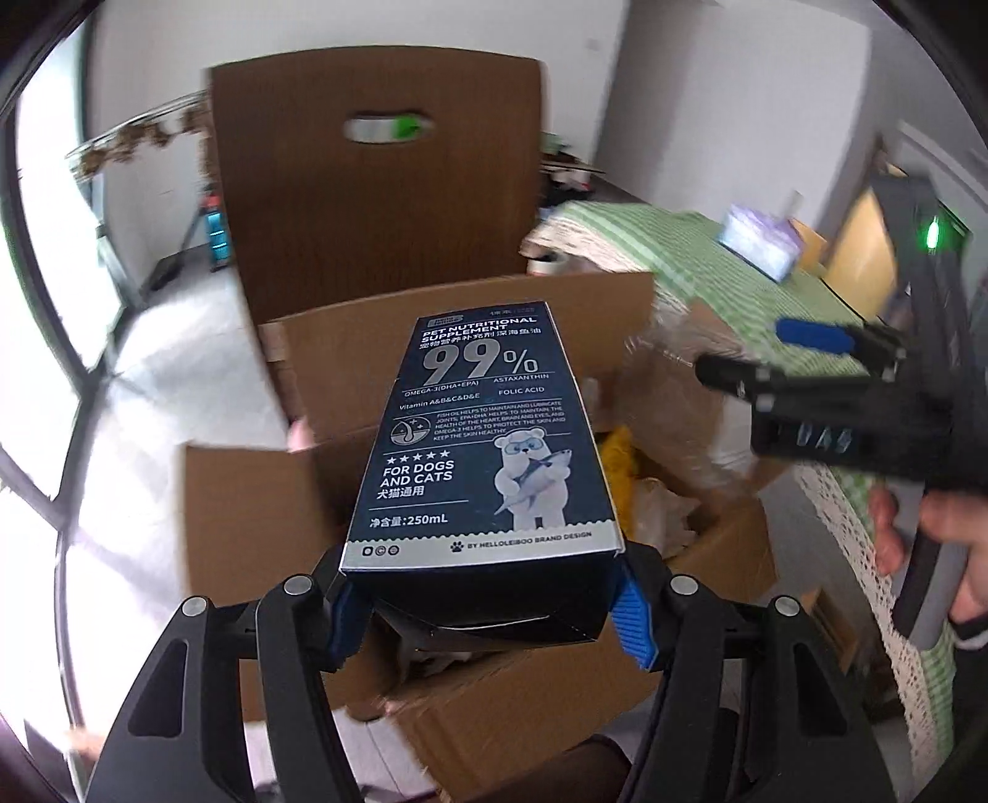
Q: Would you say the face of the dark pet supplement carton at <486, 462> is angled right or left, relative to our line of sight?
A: left
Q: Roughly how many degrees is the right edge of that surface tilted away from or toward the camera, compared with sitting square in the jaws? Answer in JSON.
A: {"direction": "toward", "degrees": 8}
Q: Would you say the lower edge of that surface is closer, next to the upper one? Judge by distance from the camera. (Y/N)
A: Y
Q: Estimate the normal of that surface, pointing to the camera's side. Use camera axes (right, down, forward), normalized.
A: [-0.12, -0.79, -0.60]
